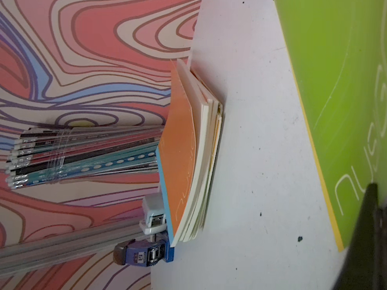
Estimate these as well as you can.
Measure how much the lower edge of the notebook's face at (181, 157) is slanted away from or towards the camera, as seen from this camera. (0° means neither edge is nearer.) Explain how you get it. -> Normal (right, down, forward): [-0.97, -0.01, -0.23]
Result: 1 deg away from the camera.
